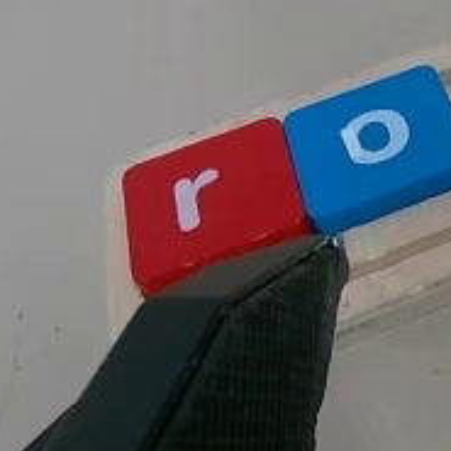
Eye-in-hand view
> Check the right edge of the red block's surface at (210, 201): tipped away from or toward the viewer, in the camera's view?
Toward the viewer
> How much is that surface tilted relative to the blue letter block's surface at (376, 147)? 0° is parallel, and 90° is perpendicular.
2 deg
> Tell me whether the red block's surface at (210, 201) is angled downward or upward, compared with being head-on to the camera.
Upward
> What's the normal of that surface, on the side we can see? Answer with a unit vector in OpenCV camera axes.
(-0.39, -0.63, -0.67)
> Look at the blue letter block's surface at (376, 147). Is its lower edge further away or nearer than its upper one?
Nearer
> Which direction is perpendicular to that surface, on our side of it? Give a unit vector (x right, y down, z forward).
(-0.36, -0.64, -0.68)
